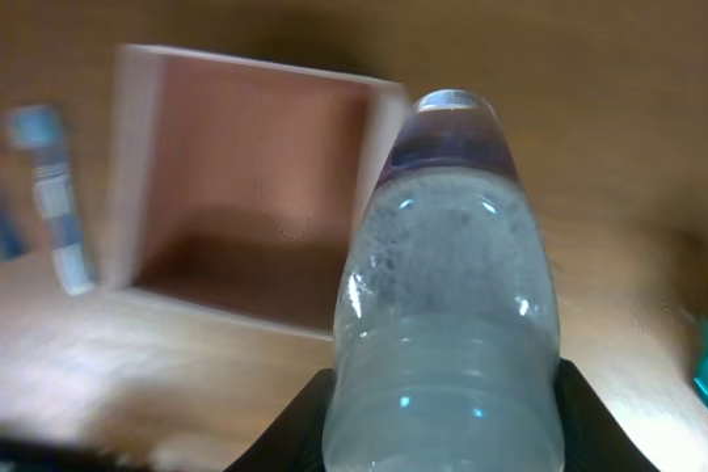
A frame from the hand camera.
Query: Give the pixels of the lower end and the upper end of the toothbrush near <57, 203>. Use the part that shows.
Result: <78, 294> and <35, 105>
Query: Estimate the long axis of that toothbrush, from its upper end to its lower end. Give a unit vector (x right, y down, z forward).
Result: [0.18, 0.98, 0.03]
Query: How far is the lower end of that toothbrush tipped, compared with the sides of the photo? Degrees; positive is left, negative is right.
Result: -13
